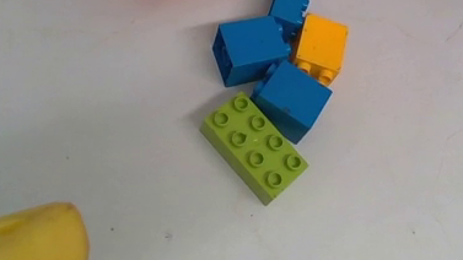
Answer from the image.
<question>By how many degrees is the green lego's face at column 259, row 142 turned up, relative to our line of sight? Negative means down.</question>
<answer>15</answer>
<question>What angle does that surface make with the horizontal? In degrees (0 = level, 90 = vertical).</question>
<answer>5 degrees.</answer>
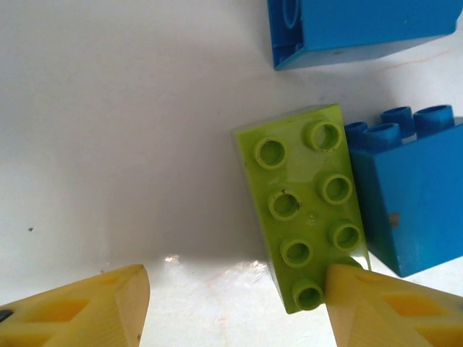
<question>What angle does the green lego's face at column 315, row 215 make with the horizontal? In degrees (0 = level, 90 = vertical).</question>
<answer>1 degree.</answer>
